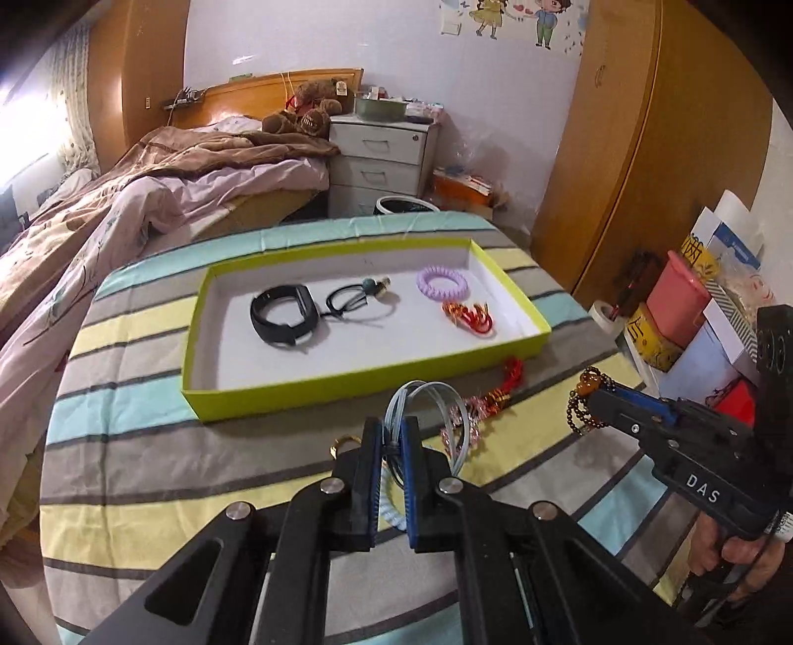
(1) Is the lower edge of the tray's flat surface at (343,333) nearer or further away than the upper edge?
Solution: Nearer.
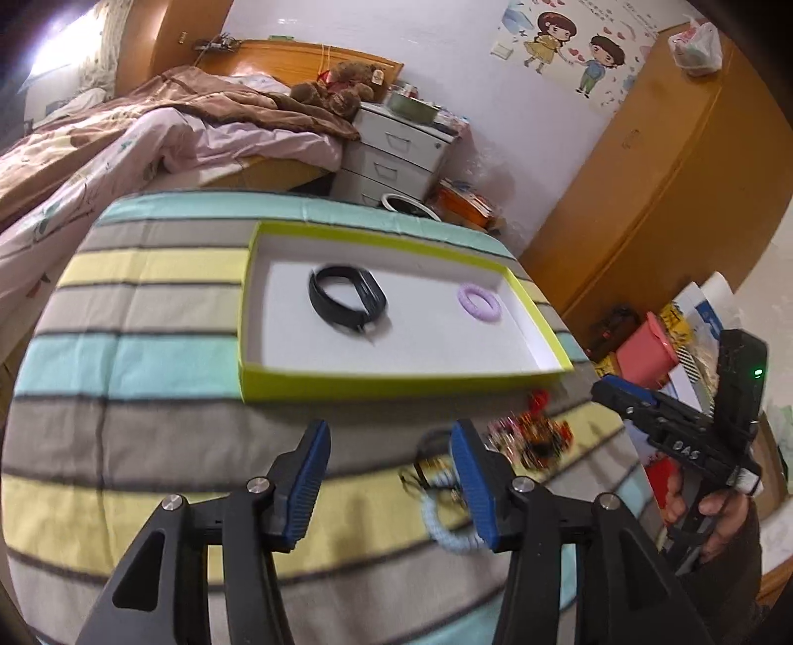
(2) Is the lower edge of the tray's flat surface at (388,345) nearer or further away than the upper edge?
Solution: Nearer.
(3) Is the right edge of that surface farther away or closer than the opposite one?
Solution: Farther away.
